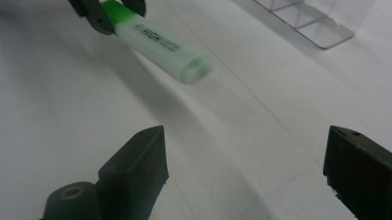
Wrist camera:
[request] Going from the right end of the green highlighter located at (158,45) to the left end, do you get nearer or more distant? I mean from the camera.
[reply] more distant
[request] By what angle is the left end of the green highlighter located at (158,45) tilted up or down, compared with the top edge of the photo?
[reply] up by 34°
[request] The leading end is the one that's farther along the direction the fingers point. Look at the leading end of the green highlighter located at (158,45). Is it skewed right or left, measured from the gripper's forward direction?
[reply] left
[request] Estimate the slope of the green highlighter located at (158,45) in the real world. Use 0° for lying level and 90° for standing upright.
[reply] 0°
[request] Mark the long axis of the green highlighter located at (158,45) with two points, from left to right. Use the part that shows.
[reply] (100,6) and (205,77)
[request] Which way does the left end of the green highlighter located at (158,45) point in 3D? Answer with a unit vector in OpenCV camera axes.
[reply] x=-0.71, y=-0.54, z=0.46
